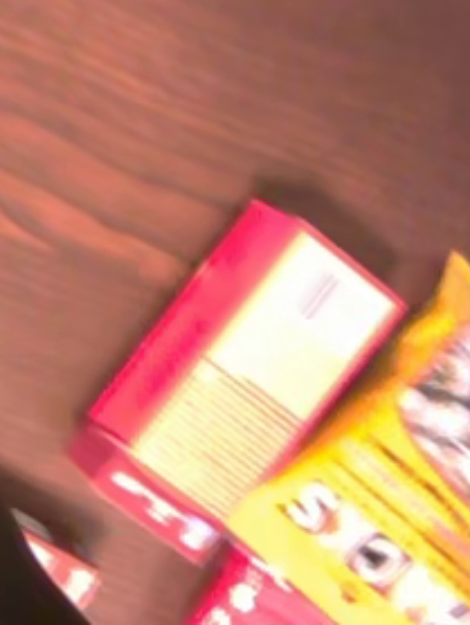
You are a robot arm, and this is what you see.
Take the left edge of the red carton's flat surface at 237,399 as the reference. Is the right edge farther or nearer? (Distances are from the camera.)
Farther
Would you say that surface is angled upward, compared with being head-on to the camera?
Nope
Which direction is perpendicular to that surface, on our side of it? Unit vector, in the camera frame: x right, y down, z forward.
[0.40, 0.23, -0.89]
